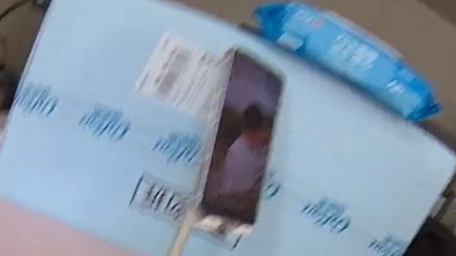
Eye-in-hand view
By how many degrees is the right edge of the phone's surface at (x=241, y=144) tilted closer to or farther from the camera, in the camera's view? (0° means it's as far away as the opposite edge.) Farther from the camera by 47 degrees.
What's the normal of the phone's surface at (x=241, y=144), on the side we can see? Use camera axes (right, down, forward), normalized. (0.71, -0.02, -0.71)
